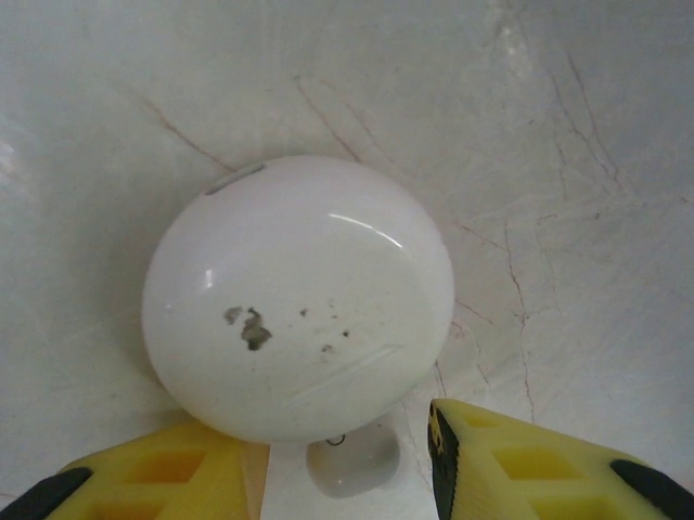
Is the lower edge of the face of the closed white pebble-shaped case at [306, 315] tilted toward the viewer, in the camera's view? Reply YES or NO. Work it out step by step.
Normal (right, down, forward): [0.21, 0.33, -0.92]
Result: NO

